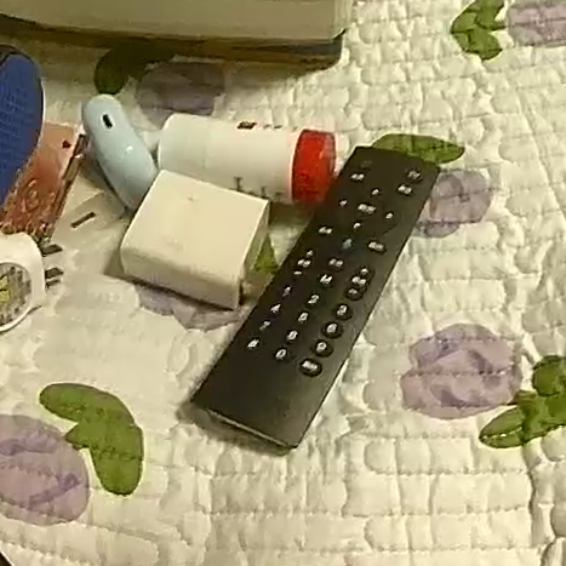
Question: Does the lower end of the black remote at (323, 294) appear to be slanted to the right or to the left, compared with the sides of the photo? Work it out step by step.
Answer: Ends: lower (236, 434); upper (404, 148)
Result: to the left

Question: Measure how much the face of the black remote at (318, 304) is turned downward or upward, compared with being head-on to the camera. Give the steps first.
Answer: Normal (right, down, forward): (-0.07, -0.53, -0.85)
Result: upward by 30°

